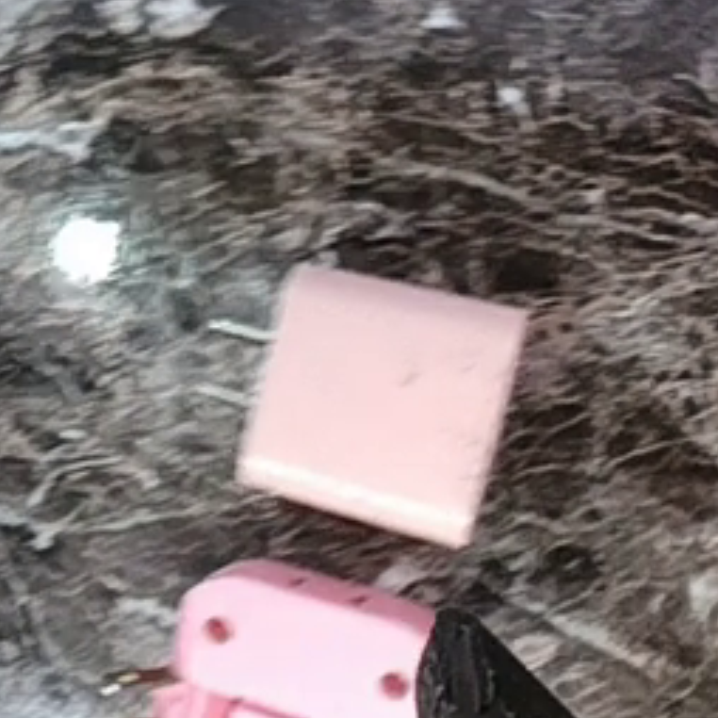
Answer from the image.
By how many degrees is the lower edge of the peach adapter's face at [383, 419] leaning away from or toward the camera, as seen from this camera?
away by 5°
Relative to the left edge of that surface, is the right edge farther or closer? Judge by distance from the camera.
closer
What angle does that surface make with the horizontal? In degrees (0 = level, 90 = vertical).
2°
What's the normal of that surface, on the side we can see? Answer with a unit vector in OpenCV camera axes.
[-0.23, 0.02, -0.97]
